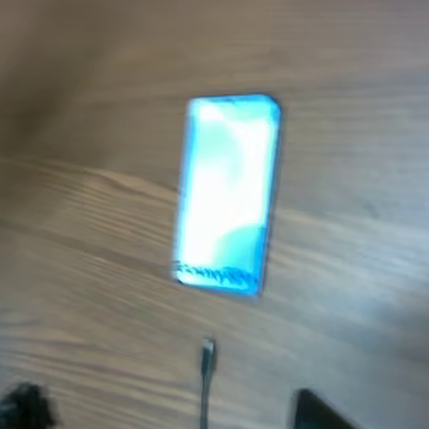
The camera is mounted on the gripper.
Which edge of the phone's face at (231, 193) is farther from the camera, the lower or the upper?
the upper edge

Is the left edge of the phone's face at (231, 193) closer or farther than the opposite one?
farther

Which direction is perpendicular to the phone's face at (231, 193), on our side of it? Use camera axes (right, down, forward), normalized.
x=-0.42, y=-0.11, z=-0.90

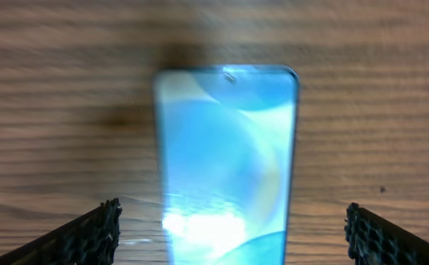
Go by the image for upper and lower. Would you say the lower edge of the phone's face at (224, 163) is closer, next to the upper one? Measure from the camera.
no

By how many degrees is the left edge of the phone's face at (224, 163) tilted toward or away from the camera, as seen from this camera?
toward the camera by 8 degrees

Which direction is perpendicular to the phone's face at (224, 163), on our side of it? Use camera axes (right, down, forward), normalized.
x=0.09, y=0.27, z=-0.96

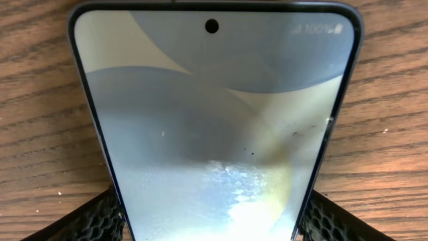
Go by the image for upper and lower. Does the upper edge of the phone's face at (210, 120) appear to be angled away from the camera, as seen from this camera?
no

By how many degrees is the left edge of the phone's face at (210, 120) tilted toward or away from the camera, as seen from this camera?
away from the camera by 3 degrees

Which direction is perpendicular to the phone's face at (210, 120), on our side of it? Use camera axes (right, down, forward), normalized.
x=-0.03, y=0.48, z=-0.88

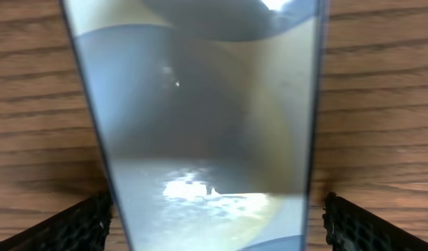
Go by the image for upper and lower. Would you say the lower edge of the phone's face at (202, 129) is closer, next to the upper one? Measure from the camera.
no

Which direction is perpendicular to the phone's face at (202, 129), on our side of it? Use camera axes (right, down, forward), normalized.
x=0.01, y=0.34, z=-0.94

